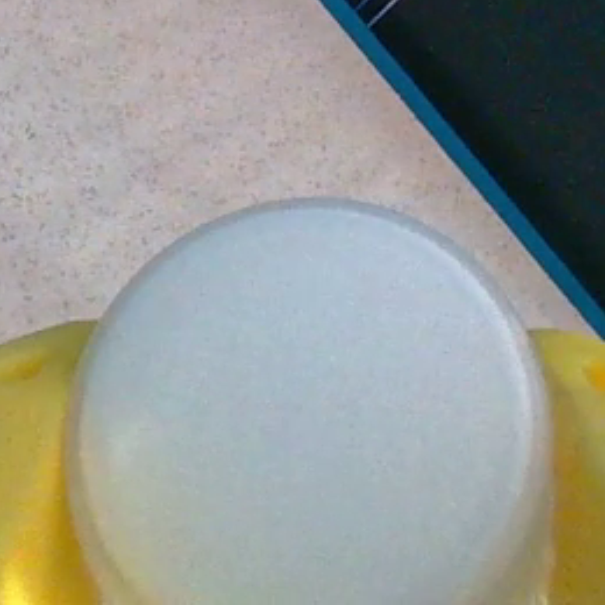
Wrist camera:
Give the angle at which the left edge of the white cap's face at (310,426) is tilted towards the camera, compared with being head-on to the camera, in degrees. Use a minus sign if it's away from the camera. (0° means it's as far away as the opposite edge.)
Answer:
2
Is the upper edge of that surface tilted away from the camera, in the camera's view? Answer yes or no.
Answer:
Yes
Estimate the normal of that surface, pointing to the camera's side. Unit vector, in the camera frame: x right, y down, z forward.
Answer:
x=0.02, y=-0.44, z=-0.90
